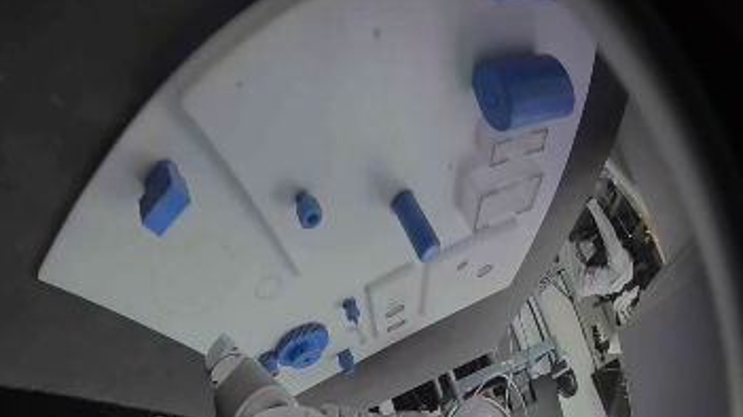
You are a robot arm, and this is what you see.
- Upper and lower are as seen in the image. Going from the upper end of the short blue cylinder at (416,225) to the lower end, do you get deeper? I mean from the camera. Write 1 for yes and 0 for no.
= 0
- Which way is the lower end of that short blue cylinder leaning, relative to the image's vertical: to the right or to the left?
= to the right
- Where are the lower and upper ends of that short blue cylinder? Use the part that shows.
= (432,258) and (398,193)
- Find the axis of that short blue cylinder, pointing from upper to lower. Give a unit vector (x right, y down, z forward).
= x=0.45, y=0.71, z=-0.54
